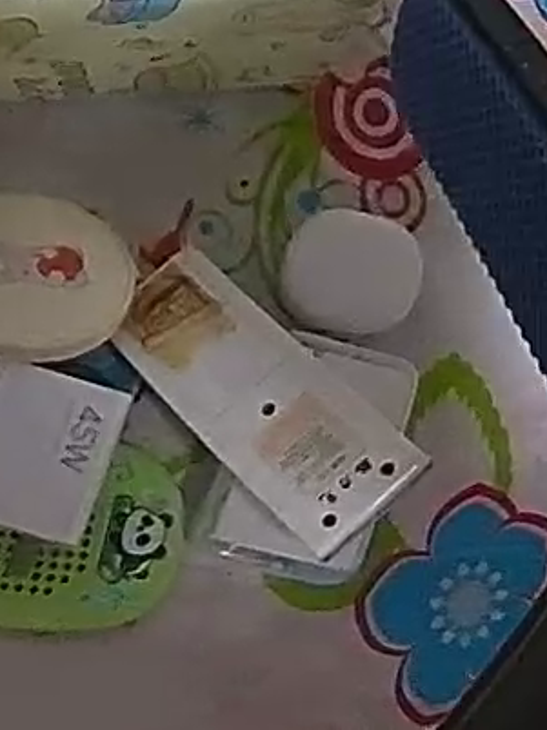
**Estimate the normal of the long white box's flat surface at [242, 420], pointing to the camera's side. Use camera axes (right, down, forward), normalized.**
[-0.20, -0.30, -0.93]

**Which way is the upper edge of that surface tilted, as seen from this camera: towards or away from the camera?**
away

